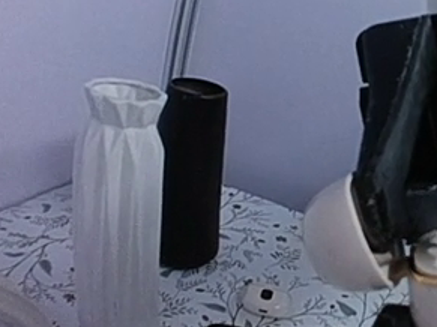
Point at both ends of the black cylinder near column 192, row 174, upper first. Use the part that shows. column 199, row 79 and column 190, row 269
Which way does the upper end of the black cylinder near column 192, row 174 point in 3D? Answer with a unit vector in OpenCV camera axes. (0.08, -0.94, -0.32)
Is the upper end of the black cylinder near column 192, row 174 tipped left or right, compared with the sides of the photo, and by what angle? Right by 3°.
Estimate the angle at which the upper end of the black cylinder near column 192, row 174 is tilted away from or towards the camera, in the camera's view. Towards by 21°.
